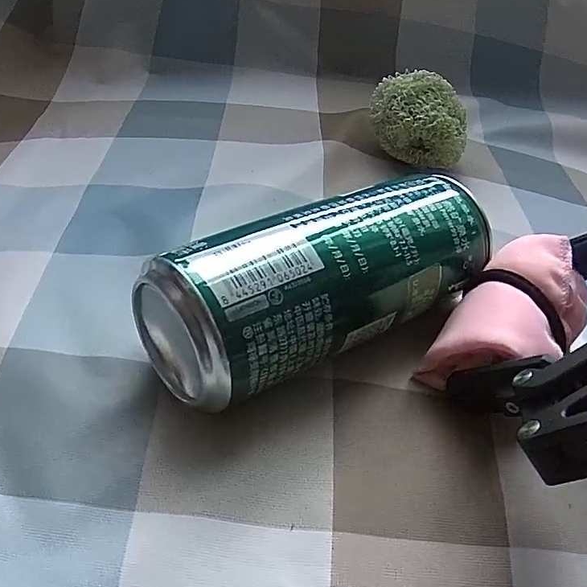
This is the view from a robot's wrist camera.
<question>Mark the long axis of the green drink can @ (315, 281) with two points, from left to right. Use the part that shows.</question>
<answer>(149, 360) and (483, 211)</answer>
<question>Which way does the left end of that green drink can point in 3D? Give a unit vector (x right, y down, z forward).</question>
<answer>x=-0.77, y=0.37, z=-0.51</answer>
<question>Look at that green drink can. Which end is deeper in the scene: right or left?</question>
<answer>right</answer>
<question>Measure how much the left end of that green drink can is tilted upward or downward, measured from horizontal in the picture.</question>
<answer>24° down</answer>
